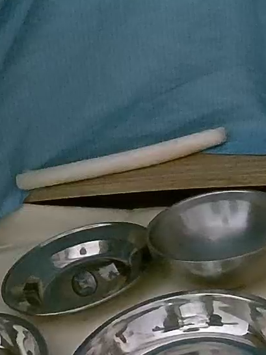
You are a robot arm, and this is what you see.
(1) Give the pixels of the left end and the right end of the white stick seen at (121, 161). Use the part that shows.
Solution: (17, 188) and (227, 139)
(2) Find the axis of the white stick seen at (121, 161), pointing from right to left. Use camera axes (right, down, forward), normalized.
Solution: (-0.95, 0.21, 0.23)
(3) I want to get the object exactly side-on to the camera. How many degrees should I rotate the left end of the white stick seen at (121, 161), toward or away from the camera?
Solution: Turn it toward the camera by 15°
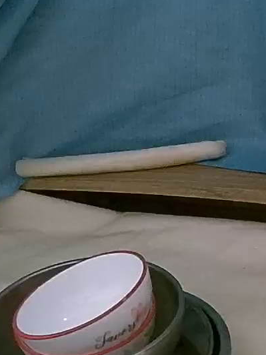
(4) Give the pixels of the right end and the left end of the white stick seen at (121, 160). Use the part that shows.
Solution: (226, 152) and (16, 174)
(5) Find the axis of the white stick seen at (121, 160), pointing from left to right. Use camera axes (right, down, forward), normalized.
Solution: (0.96, -0.08, -0.27)
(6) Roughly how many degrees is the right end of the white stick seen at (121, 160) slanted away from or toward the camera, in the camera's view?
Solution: Toward by 18°
